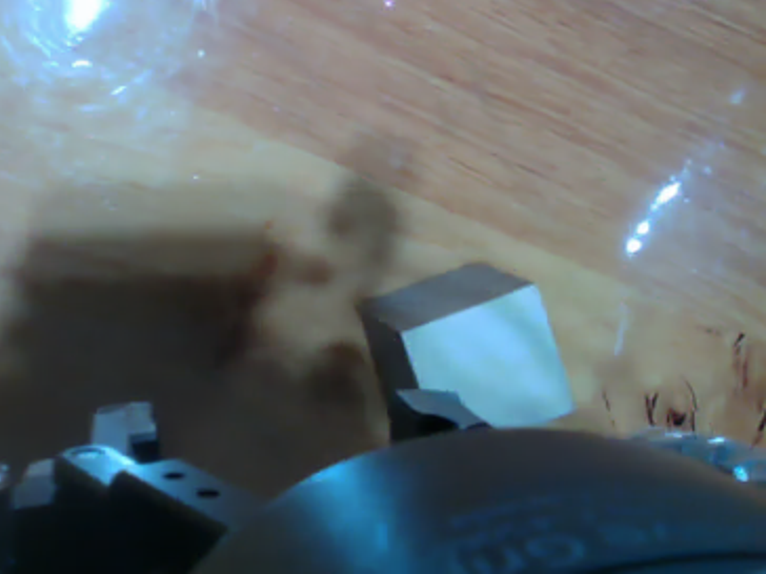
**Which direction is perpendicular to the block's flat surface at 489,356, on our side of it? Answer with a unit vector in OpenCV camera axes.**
(0.32, 0.19, -0.93)

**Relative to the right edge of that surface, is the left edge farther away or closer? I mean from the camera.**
Closer

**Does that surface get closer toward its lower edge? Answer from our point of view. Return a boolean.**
False

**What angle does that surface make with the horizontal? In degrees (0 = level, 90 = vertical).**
1°

